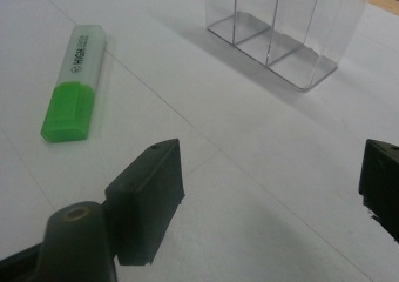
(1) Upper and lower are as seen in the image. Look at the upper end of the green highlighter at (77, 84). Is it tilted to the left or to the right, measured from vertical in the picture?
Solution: To the right.
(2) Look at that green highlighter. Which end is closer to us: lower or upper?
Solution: The lower end.
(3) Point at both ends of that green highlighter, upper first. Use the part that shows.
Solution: (94, 24) and (60, 143)
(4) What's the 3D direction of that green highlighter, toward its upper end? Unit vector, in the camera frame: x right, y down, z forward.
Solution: x=-0.09, y=-0.80, z=0.60
